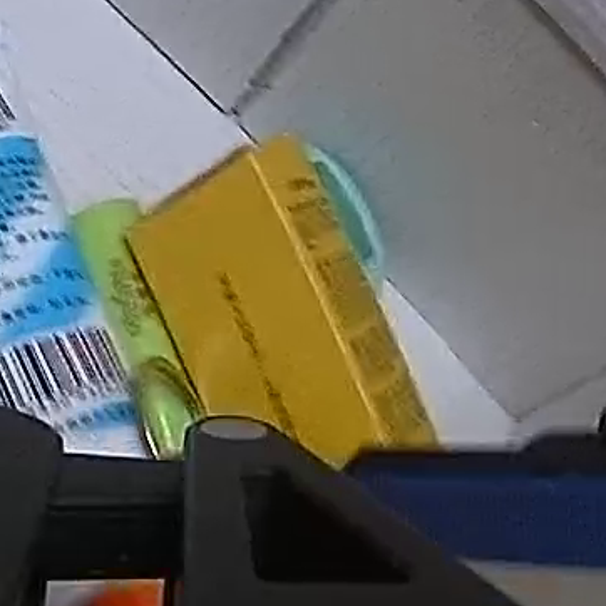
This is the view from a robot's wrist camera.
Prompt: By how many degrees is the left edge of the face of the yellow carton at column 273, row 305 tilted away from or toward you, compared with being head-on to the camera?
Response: 17 degrees away from me

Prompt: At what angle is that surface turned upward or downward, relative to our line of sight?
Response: 6 degrees downward

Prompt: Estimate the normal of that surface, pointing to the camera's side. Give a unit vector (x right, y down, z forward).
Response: (-0.27, 0.10, -0.96)

